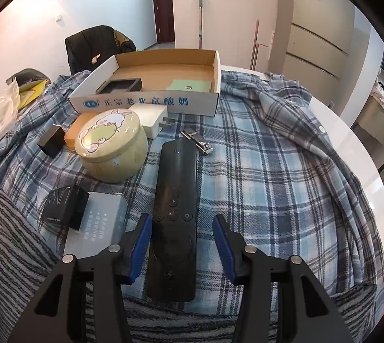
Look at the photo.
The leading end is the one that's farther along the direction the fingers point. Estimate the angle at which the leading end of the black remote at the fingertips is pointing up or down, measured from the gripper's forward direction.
44° up
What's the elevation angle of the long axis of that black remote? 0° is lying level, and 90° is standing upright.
1°
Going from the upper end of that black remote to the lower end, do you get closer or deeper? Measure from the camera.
closer
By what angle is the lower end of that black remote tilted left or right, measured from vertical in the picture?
4° left
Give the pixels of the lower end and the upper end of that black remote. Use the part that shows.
(x=169, y=301) and (x=181, y=138)
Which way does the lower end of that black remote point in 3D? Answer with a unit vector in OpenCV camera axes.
x=-0.02, y=0.84, z=-0.55
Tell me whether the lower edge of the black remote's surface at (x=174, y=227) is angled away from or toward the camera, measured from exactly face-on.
toward
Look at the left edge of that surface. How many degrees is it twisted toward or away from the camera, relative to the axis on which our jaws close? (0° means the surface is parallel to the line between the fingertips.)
6° away
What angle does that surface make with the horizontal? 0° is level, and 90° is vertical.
4°
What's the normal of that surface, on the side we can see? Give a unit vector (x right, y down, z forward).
x=-0.04, y=-0.54, z=-0.84
